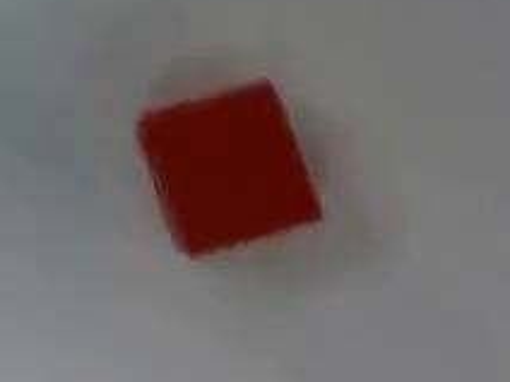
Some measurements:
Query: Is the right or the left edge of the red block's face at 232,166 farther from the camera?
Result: the right edge
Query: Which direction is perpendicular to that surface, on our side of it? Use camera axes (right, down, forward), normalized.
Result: (0.20, -0.01, -0.98)
